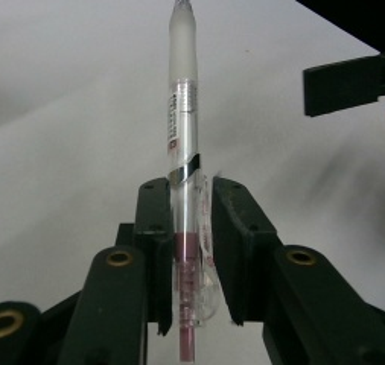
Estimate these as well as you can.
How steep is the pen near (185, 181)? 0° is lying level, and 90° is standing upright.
13 degrees
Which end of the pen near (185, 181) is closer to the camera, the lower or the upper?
the lower end
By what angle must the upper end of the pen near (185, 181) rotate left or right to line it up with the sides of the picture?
turn it right by 1 degree
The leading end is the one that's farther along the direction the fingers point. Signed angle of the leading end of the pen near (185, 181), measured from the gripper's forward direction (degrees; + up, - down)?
51
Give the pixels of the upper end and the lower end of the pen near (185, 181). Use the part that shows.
(182, 0) and (189, 362)
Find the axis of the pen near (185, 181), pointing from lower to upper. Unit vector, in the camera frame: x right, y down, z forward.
x=-0.02, y=-0.93, z=0.36
